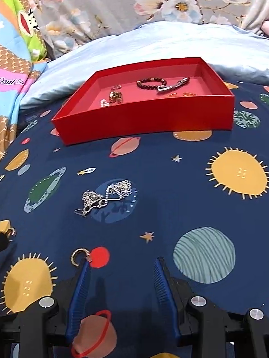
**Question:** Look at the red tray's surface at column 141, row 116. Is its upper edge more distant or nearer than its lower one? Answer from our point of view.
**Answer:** nearer

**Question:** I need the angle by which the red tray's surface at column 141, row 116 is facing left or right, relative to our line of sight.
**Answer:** 5° left

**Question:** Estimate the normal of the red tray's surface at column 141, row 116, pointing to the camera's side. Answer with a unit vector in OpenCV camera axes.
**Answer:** (-0.11, 0.74, -0.66)

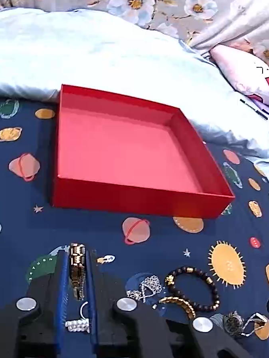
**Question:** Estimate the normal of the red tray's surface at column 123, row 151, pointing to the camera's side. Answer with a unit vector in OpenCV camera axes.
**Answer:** (0.35, -0.69, -0.64)

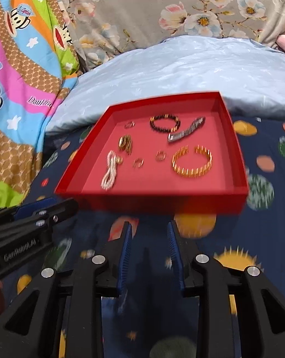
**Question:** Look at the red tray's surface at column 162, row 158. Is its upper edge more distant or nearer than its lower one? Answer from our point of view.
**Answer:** more distant

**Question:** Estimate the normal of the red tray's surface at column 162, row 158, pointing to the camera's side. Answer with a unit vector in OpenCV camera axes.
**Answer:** (-0.28, -0.62, -0.73)

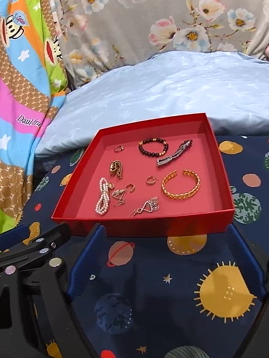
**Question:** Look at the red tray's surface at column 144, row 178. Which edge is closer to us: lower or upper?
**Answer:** lower

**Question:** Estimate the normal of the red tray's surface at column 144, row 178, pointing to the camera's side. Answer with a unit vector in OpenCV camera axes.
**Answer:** (-0.29, -0.69, -0.66)

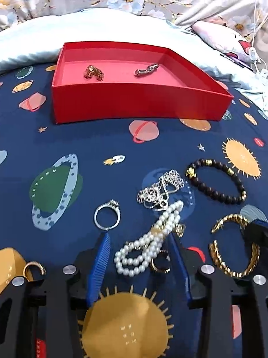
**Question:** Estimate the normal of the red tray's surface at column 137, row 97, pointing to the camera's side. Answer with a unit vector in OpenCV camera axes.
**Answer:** (0.27, 0.82, -0.51)

